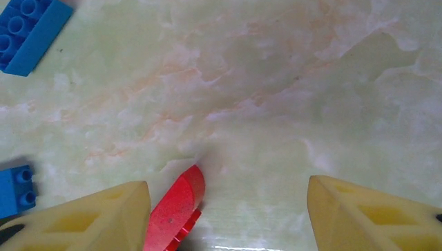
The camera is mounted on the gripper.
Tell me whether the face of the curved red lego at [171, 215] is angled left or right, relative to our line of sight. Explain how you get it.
Normal (right, down, forward): (-0.15, 0.03, -0.99)
Result: Left.
